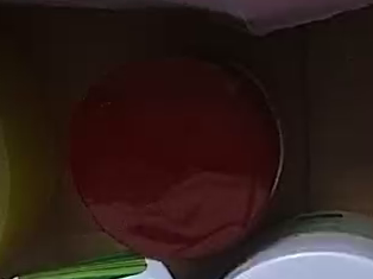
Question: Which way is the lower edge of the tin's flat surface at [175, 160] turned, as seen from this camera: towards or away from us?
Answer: Away.

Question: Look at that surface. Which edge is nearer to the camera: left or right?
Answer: Right.

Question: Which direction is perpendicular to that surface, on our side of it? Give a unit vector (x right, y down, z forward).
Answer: x=-0.21, y=0.12, z=-0.97

